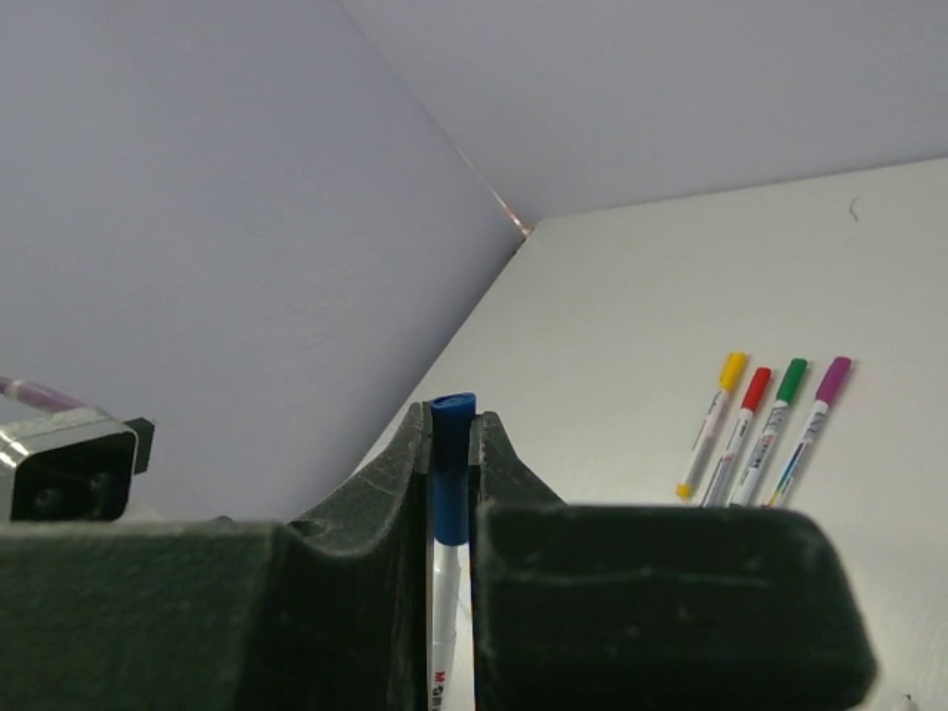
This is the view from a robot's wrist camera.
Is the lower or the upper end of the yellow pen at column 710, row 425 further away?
upper

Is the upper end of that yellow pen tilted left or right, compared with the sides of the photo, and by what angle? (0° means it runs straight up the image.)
22° right

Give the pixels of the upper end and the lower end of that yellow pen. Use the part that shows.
column 739, row 351 and column 681, row 499

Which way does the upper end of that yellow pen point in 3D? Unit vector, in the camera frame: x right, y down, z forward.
x=0.49, y=-0.79, z=0.37

